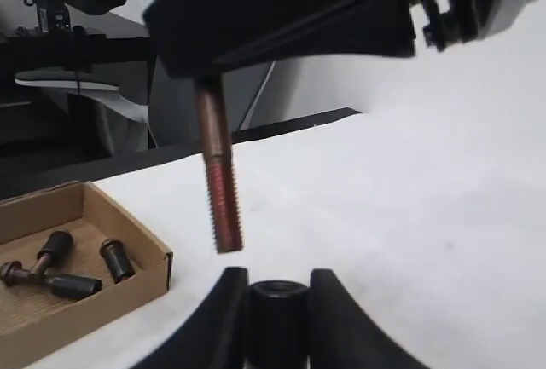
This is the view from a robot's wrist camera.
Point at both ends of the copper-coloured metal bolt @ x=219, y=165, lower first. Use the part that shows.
x=230, y=252 and x=207, y=76
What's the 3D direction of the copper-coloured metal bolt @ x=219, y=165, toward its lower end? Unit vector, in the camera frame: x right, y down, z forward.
x=0.13, y=0.99, z=-0.03
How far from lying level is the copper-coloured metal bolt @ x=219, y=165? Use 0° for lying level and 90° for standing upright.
57°
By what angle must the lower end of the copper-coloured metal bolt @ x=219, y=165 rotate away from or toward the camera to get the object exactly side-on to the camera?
Turn it 5° away from the camera
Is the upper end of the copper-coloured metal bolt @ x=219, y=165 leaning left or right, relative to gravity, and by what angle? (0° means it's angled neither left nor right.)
12° left
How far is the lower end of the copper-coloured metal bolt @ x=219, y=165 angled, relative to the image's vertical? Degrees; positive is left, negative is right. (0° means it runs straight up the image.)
-8
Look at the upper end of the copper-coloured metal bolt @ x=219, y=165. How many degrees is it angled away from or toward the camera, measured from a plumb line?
32° away
